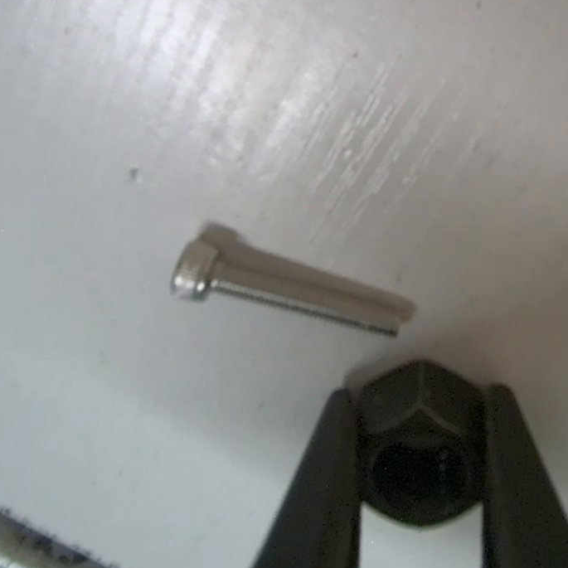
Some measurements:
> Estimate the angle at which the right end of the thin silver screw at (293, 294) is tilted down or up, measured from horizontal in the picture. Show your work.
Ends: right (404, 322); left (176, 265)
Result: 14° down
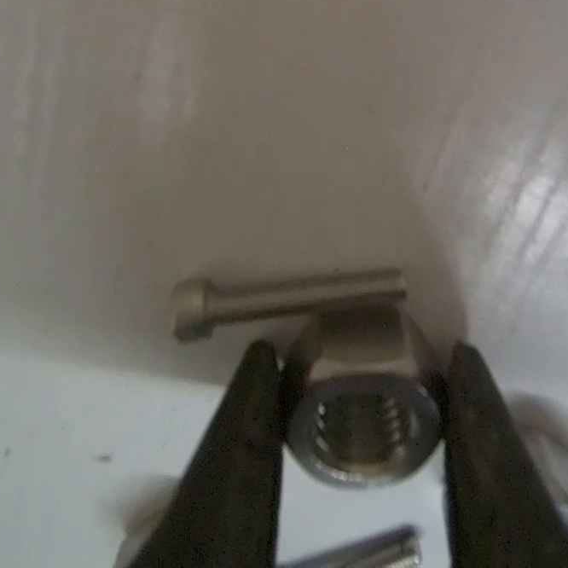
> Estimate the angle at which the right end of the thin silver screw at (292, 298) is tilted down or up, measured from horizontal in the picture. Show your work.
Ends: right (405, 282); left (171, 314)
Result: 8° up
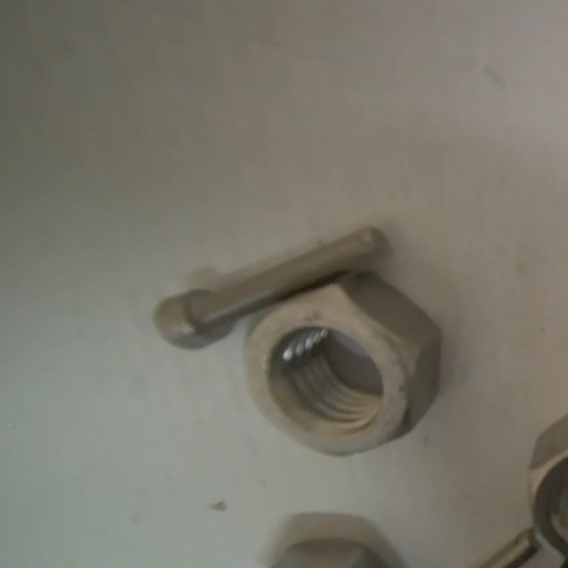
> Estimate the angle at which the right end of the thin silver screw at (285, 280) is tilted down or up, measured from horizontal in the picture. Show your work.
Ends: right (385, 237); left (160, 334)
Result: 23° up
